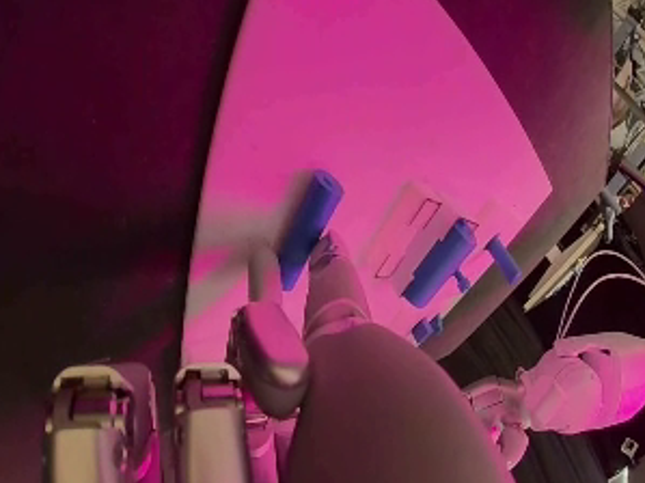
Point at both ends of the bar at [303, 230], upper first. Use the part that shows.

[328, 174] and [279, 286]

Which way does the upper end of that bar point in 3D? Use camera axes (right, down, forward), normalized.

(0.44, -0.72, -0.53)

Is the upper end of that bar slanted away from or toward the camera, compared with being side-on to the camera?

Toward

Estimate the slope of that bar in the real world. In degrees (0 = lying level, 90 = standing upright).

1 degree

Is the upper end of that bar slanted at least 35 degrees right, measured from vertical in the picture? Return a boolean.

False

